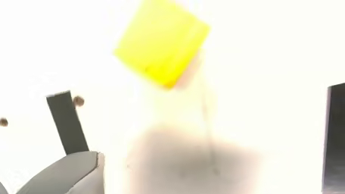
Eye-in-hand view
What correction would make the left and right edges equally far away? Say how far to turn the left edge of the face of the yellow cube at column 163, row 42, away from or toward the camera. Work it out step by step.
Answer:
Normal (right, down, forward): (0.11, 0.20, -0.97)
Result: Turn it away from the camera by 5 degrees.
